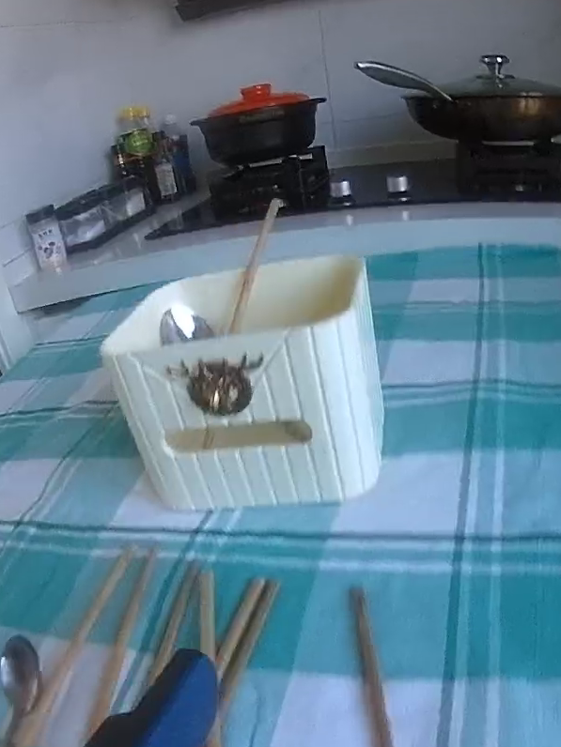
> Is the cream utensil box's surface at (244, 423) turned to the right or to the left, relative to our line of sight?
To the left.
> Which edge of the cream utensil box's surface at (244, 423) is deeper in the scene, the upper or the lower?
The lower edge.
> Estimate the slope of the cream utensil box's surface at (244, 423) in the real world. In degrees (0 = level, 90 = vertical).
90°.
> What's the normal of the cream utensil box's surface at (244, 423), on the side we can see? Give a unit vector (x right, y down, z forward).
(-0.18, 0.50, -0.85)
